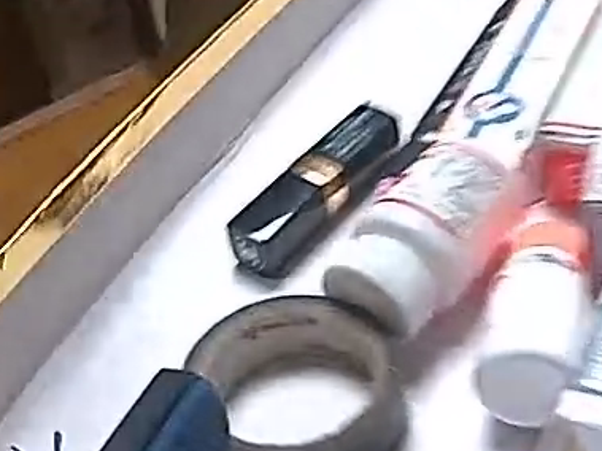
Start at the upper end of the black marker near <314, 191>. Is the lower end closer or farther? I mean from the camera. closer
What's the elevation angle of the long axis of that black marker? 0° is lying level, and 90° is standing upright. 5°
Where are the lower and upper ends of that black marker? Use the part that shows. <240, 269> and <389, 114>
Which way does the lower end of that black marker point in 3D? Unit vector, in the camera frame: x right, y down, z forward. x=-0.61, y=0.64, z=-0.47
